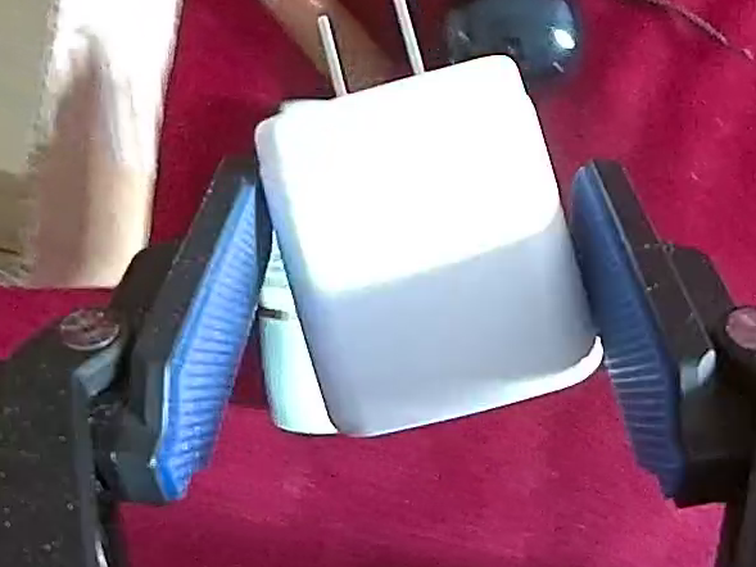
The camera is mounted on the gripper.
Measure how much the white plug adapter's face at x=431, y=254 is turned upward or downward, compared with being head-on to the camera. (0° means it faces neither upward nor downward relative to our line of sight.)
0°
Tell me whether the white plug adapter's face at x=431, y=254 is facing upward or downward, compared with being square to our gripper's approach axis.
Up
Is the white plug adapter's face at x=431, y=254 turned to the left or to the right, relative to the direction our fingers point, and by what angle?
2° left
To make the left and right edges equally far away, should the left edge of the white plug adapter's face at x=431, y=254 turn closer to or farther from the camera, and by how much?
Turn it 1° closer to the camera
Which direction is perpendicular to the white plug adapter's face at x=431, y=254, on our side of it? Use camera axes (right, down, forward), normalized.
[-0.08, 0.03, -1.00]
